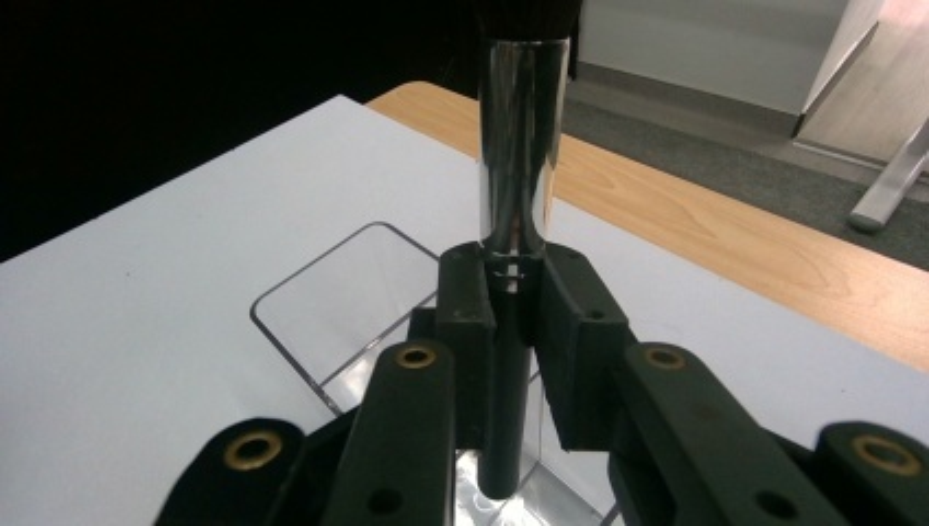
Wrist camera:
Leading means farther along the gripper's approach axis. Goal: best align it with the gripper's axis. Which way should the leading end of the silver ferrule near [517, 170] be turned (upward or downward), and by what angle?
turn it up by 75 deg
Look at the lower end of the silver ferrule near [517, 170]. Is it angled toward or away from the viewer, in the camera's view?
away
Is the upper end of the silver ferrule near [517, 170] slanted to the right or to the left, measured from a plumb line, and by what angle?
right by 3 deg
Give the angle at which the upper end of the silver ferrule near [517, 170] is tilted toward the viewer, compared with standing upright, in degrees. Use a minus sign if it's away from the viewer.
-13
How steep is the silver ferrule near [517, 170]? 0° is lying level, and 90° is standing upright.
76 deg
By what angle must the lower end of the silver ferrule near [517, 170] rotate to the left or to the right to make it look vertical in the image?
turn it right by 1 deg
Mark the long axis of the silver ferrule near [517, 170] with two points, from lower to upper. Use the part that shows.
[514, 290] and [520, 40]
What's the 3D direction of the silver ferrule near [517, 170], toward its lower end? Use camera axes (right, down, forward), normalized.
x=0.04, y=0.84, z=0.55
